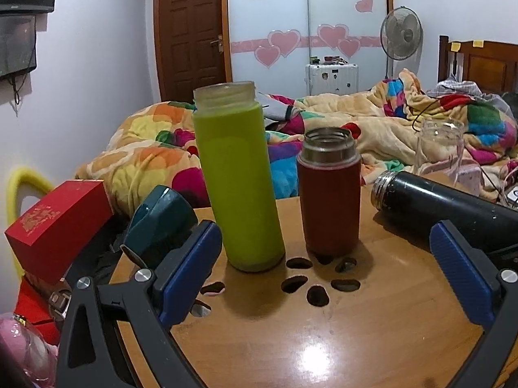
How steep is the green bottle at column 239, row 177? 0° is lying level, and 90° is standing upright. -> 88 degrees
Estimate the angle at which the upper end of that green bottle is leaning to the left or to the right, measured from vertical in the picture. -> 11 degrees left
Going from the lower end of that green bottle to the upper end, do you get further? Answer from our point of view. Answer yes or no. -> no
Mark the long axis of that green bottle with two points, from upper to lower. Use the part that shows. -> column 225, row 82 and column 262, row 270
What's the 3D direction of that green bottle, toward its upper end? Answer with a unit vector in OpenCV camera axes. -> x=-0.15, y=-0.87, z=-0.47
